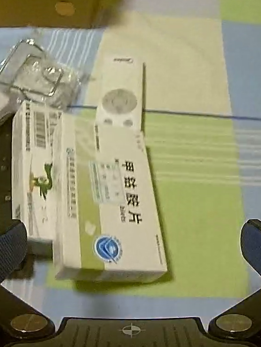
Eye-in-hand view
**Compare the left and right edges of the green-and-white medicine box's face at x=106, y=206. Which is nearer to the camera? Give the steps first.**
Normal (right, down, forward): (0.45, -0.51, -0.73)
Result: Left.

